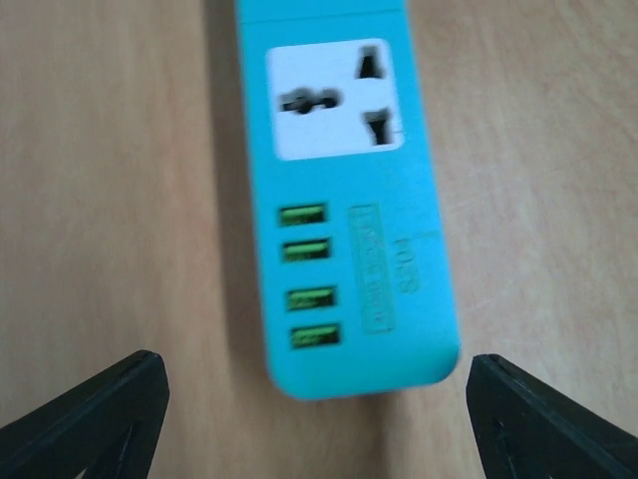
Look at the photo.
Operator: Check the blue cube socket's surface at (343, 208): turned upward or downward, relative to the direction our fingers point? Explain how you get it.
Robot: Normal (right, down, forward): [0.01, -0.17, -0.98]
Fingers: [0.01, -0.44, 0.90]
Result: up
